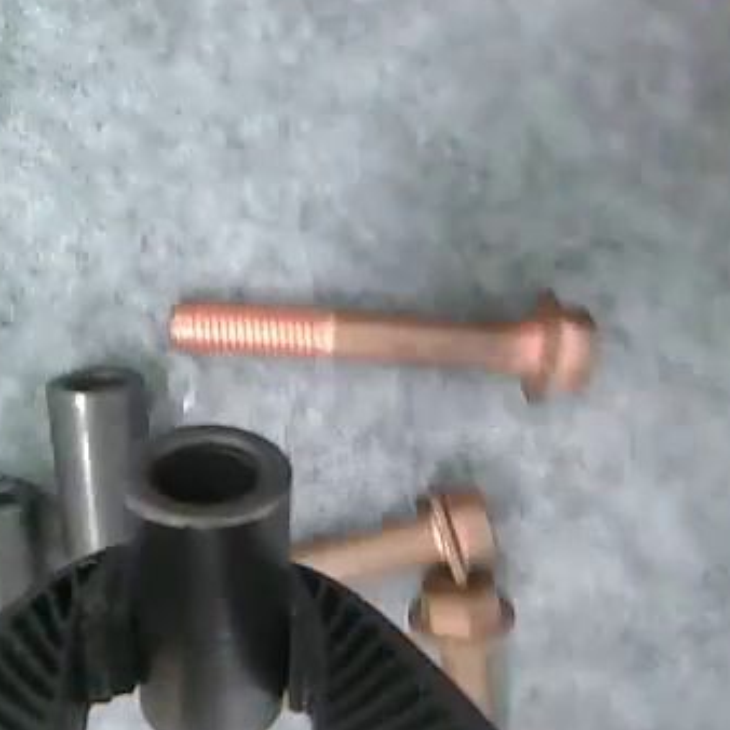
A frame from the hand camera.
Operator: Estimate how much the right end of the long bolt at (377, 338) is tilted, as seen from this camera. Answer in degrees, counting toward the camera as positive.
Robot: -2
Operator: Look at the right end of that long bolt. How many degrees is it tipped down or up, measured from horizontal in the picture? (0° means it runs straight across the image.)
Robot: 5 degrees down
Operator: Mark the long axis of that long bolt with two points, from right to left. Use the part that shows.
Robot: (593, 356) and (171, 321)
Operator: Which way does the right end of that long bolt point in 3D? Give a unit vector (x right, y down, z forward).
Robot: (1.00, 0.09, 0.03)
